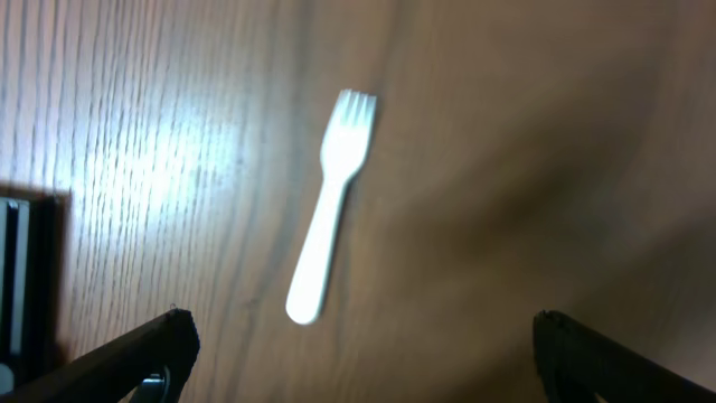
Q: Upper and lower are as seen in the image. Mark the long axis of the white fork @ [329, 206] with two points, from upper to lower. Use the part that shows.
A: [358, 92] and [299, 323]
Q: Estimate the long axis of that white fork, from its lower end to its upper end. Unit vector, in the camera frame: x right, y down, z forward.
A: [0.26, -0.96, -0.13]
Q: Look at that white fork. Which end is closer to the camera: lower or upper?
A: The upper end
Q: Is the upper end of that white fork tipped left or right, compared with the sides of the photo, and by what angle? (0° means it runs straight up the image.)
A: 14 degrees right
